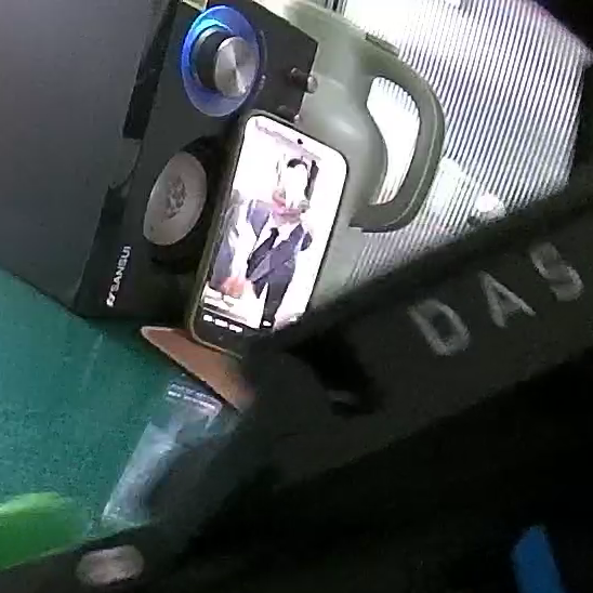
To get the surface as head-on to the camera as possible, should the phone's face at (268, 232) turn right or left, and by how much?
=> Turn it 24 degrees left.
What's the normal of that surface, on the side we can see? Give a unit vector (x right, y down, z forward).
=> [0.42, 0.23, -0.88]
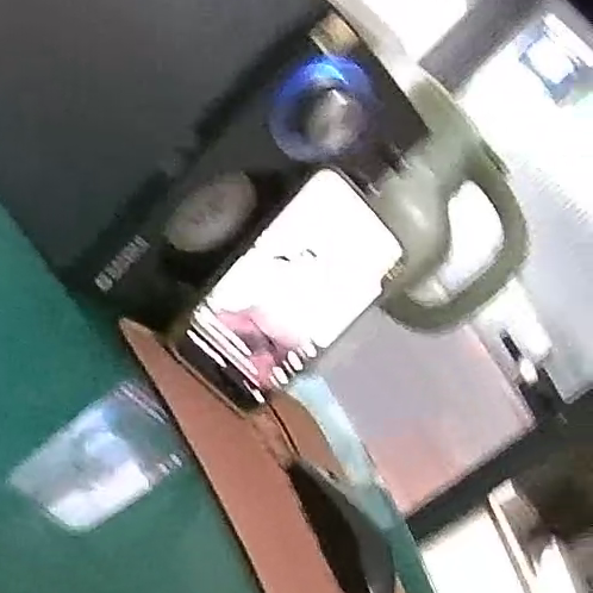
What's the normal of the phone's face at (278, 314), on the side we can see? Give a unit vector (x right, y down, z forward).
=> [0.36, 0.36, -0.86]
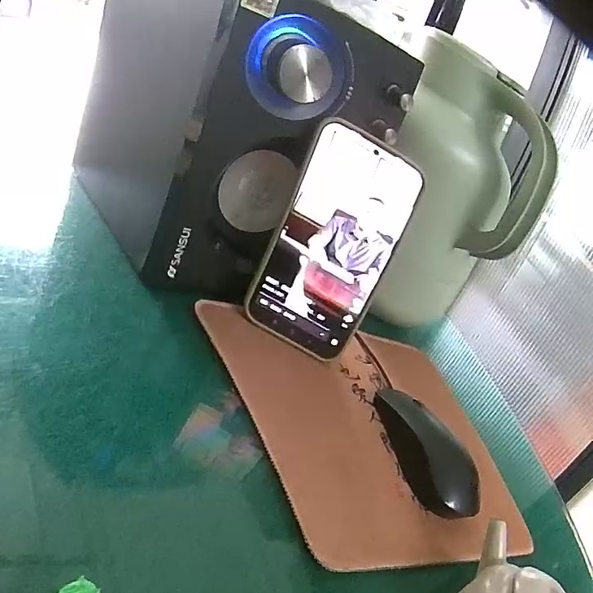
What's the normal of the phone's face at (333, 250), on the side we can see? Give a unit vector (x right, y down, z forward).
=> [0.06, 0.29, -0.95]
